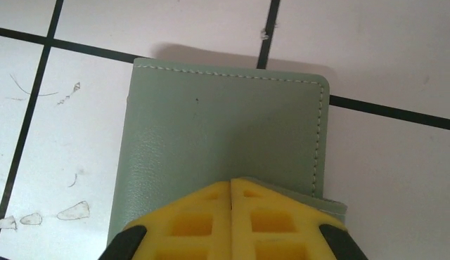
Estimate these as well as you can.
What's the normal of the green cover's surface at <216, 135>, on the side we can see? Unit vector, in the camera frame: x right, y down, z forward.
(-0.09, 0.01, -1.00)
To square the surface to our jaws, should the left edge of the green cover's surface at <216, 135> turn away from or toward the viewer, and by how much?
turn it 4° toward the viewer
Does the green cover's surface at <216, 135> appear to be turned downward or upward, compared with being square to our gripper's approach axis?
upward
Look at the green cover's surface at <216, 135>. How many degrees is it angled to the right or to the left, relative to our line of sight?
7° to the left
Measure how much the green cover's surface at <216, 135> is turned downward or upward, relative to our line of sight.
2° downward
